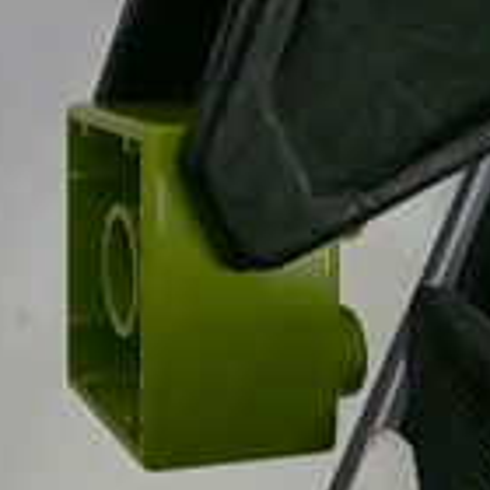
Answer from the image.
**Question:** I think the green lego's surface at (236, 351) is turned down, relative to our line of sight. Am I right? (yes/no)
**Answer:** yes

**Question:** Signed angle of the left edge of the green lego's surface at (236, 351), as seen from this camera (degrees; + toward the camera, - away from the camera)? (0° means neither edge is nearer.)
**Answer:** 17

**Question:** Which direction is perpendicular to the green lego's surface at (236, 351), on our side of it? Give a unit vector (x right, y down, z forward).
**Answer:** x=0.29, y=0.20, z=-0.94

